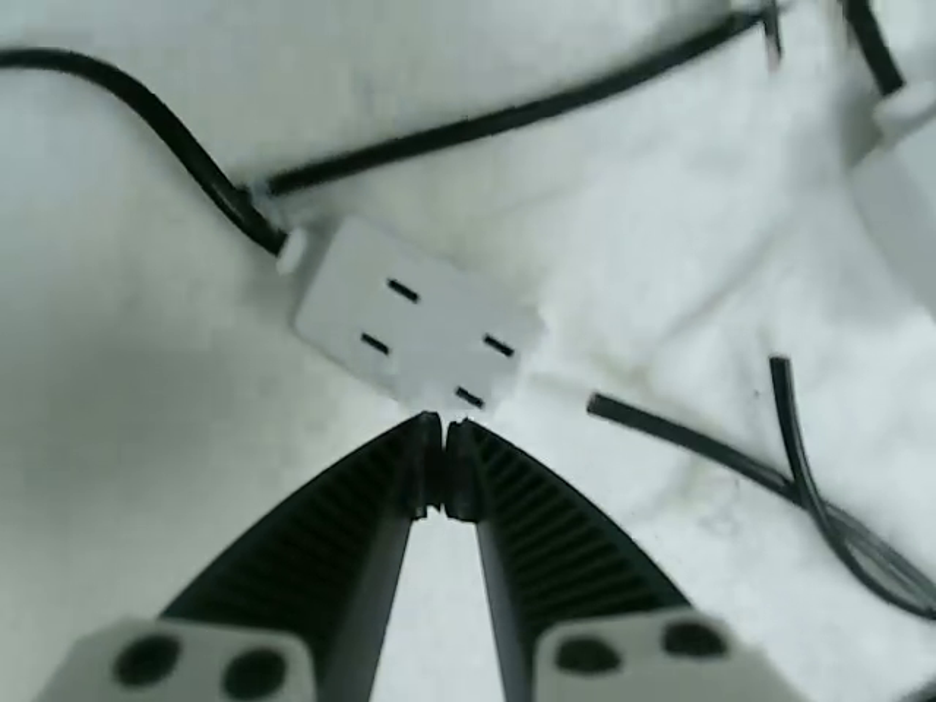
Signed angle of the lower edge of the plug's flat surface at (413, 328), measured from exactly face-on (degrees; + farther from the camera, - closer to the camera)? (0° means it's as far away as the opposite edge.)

9

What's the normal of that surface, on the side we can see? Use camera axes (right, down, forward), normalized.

x=0.04, y=0.19, z=-0.98

